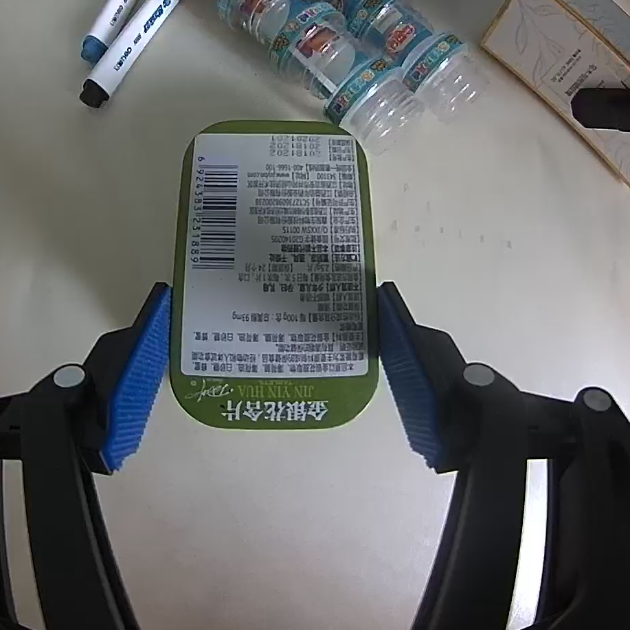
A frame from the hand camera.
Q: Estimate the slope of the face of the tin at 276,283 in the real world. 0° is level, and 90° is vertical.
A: 3°
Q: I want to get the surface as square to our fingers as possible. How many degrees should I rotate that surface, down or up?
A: turn it 37° down
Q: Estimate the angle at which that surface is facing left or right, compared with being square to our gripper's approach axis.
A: 1° left
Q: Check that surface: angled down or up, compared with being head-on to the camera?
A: up
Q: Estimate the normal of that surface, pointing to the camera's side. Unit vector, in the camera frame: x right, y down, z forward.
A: [0.09, -0.11, -0.99]
